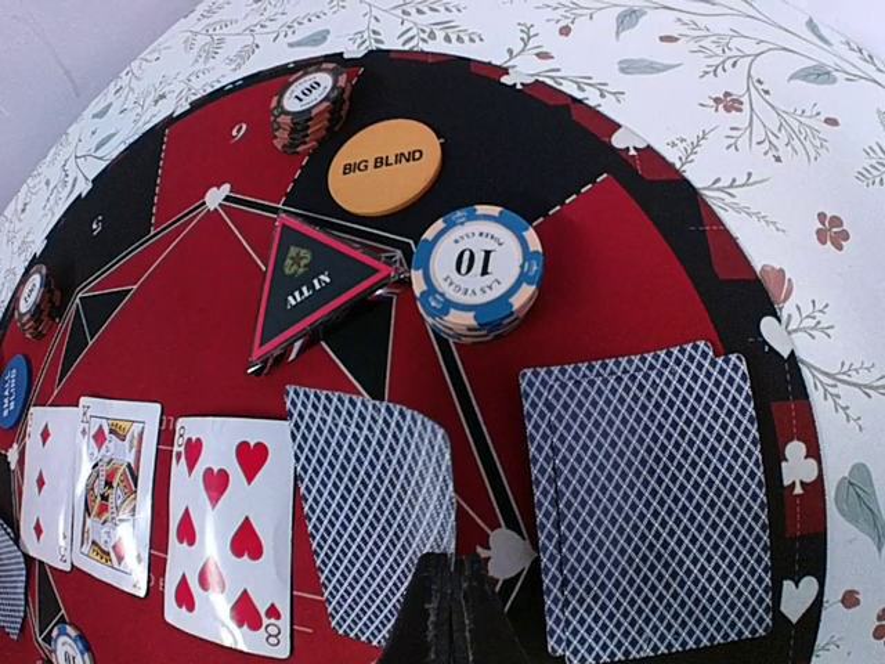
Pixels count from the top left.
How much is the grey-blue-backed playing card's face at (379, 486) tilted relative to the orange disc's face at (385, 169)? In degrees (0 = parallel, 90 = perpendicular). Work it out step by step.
Normal (right, down, forward): x=0.04, y=-0.38, z=-0.92
Other normal: x=-0.24, y=-0.30, z=-0.92
Result: 17°
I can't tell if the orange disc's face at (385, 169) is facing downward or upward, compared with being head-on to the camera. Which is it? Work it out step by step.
Normal (right, down, forward): x=-0.24, y=-0.30, z=-0.92
Result: Up
